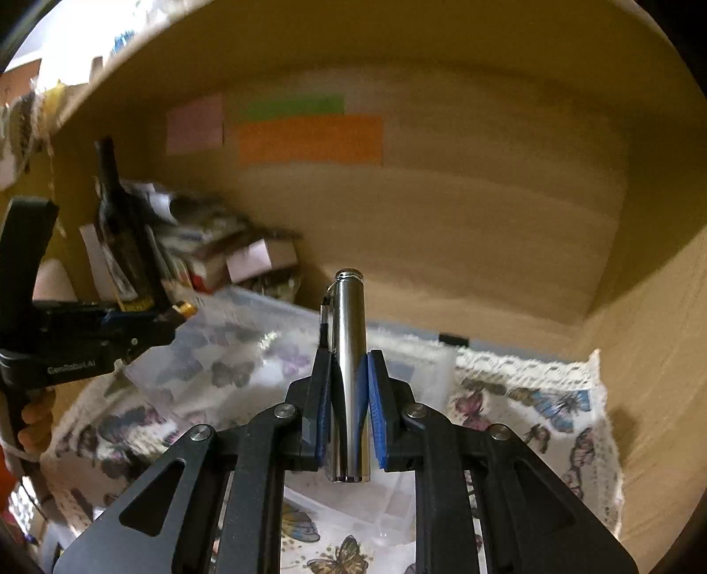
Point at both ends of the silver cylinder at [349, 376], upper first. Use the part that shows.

[347, 269] and [350, 482]

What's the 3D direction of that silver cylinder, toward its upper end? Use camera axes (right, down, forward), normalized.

x=-0.02, y=-0.72, z=0.69

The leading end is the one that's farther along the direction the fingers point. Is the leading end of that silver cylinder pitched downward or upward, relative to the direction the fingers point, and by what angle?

32° up.

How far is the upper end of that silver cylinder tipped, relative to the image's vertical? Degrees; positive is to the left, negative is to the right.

1

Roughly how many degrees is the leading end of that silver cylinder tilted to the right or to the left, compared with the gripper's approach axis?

0°.

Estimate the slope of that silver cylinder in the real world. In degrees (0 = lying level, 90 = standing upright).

14°.

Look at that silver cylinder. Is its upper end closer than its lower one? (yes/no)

No.

